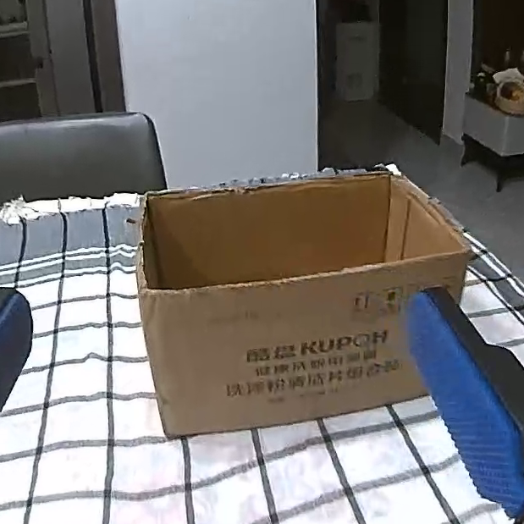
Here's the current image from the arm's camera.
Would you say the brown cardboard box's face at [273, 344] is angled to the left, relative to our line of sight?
No.
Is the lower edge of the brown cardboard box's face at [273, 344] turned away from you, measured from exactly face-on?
Yes.
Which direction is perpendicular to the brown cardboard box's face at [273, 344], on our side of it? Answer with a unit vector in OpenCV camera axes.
x=0.17, y=0.55, z=-0.82
